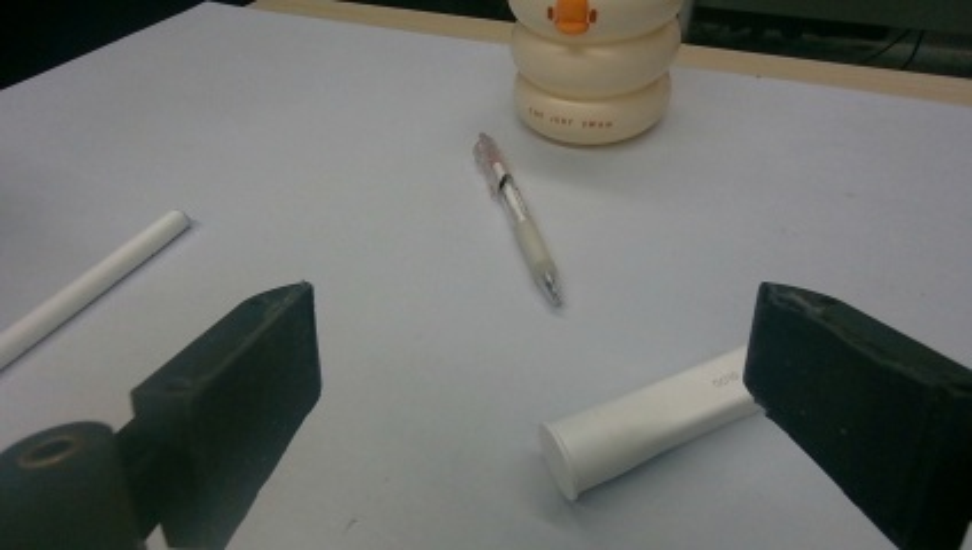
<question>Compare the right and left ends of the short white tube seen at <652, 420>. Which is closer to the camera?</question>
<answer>The left end.</answer>
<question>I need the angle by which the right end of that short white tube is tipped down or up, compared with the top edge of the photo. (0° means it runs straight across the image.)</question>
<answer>Up by 26 deg.</answer>
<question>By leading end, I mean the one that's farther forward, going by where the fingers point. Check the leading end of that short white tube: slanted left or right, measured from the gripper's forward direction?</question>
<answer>Right.</answer>
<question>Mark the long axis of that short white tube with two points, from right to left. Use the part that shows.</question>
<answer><761, 367> and <550, 468></answer>
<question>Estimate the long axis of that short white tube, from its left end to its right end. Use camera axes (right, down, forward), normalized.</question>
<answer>[0.92, -0.33, 0.22]</answer>
